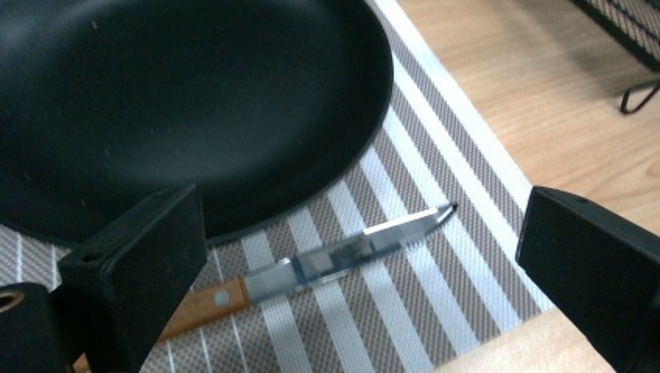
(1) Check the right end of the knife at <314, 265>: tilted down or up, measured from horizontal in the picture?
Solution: up
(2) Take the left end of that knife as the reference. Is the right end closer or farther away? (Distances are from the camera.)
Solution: farther away
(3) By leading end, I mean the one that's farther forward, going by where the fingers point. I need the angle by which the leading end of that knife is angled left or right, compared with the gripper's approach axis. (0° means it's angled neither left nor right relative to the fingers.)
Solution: 67° right
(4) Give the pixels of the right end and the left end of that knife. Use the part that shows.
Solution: <457, 211> and <155, 324>
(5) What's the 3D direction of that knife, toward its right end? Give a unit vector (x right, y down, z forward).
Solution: x=0.91, y=-0.27, z=0.32
